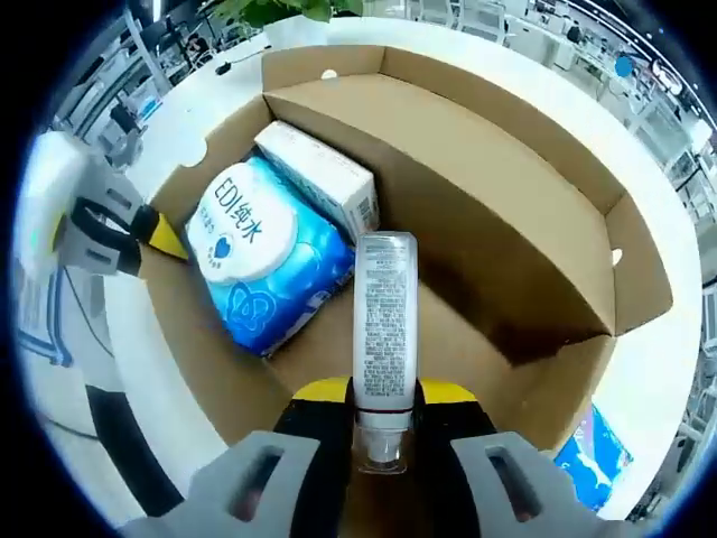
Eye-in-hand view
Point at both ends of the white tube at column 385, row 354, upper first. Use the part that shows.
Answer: column 387, row 232 and column 380, row 473
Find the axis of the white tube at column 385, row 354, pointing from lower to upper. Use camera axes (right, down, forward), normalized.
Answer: (0.03, -0.99, 0.14)
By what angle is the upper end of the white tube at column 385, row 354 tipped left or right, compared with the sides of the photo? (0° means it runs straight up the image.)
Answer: right by 2 degrees
